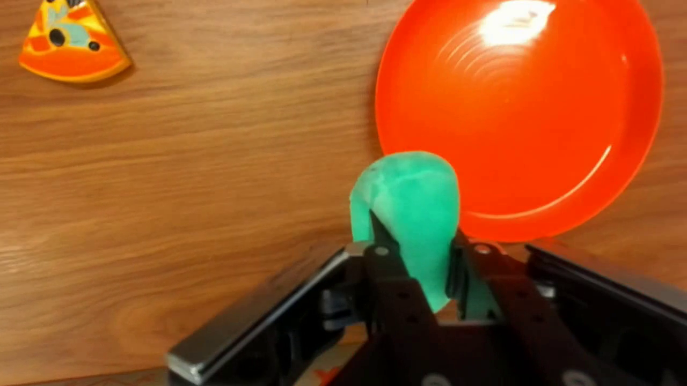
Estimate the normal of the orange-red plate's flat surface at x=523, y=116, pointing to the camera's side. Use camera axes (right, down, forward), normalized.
x=0.02, y=0.15, z=-0.99
